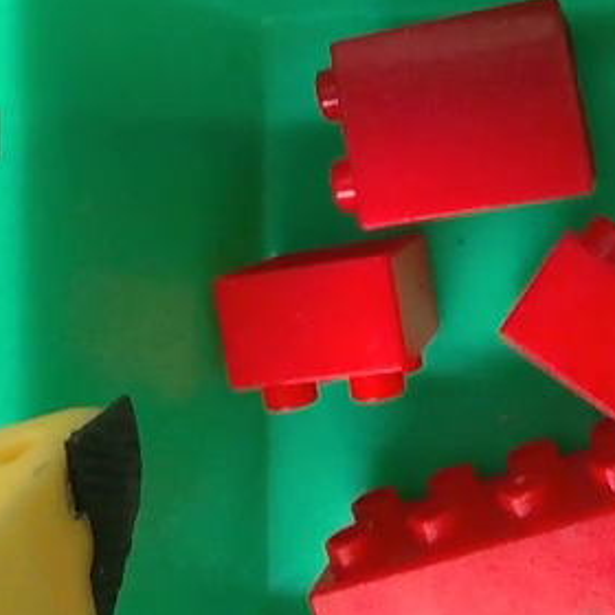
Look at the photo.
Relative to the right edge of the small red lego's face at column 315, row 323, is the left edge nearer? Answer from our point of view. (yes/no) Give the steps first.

Normal (right, down, forward): (-0.32, 0.19, -0.93)
Result: no

